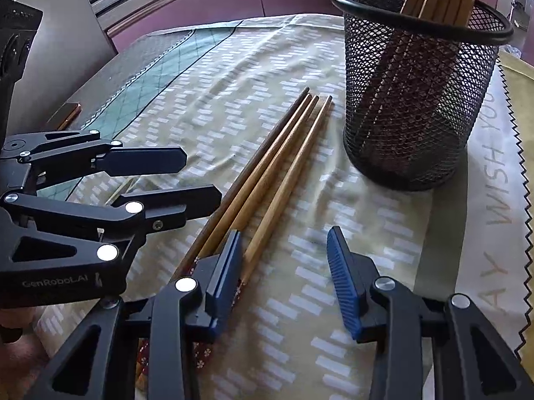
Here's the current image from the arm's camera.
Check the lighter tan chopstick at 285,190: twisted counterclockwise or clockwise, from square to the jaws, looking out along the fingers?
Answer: clockwise
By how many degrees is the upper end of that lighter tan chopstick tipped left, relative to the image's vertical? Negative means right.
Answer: -27
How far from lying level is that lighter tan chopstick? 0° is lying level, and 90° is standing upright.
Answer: 0 degrees
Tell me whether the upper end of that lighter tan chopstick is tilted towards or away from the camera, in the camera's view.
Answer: away
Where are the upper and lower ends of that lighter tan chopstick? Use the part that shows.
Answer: 331,96 and 237,283
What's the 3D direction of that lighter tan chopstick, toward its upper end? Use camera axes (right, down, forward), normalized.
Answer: (0.43, -0.81, 0.41)
